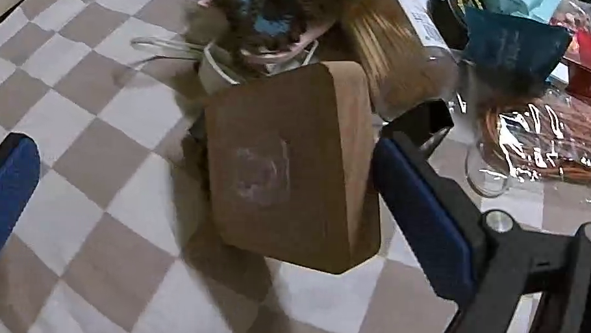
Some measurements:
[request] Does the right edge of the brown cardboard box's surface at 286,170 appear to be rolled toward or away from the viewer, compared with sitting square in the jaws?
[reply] toward
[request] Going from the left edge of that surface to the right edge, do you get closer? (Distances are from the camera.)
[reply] yep
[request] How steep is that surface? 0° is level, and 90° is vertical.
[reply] 61 degrees
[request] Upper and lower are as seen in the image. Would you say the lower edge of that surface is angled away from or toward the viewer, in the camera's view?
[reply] away
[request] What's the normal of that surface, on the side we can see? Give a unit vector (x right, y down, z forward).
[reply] (-0.70, 0.13, -0.70)
